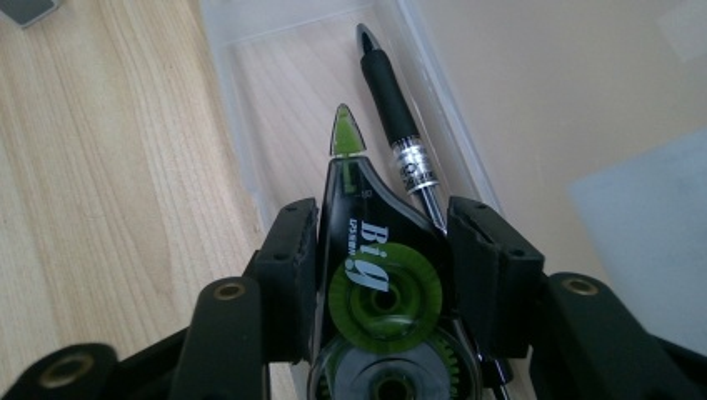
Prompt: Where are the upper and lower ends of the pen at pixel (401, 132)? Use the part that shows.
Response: (358, 24) and (440, 234)

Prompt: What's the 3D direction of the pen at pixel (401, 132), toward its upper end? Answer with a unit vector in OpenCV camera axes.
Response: (-0.30, -0.92, 0.27)

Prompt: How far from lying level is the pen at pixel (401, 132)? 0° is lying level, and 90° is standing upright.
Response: 2 degrees.

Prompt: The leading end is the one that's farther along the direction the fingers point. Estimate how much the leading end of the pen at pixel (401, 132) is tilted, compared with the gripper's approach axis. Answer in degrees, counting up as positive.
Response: 56

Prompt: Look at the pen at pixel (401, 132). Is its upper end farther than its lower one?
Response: Yes.

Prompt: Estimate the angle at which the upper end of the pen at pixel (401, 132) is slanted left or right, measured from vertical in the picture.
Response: Left by 21 degrees.

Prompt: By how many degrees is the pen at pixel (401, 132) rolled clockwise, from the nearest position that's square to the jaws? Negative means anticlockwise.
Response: -21

